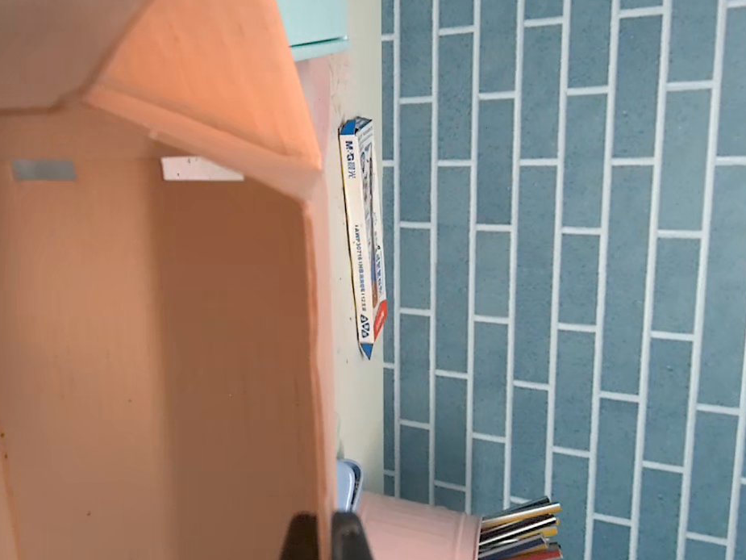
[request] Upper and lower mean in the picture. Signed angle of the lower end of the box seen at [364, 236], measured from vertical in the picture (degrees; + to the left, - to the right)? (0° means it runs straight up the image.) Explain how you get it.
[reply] Ends: lower [374, 357]; upper [355, 117]
Result: -5
